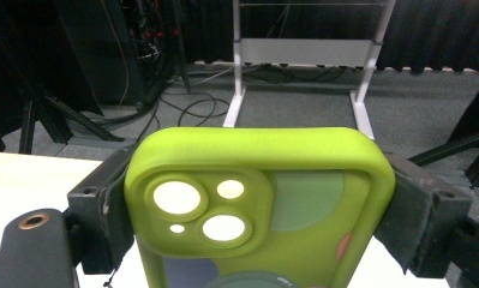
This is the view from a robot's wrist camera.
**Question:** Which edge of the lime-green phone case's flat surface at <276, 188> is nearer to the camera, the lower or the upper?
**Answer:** the upper edge

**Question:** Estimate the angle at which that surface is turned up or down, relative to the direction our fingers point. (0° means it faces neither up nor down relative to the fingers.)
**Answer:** 9° down

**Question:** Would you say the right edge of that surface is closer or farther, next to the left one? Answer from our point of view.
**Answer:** farther

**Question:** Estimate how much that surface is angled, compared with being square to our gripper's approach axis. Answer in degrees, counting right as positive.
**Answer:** 2

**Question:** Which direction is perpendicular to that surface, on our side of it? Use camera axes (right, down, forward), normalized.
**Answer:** x=0.08, y=0.46, z=-0.88

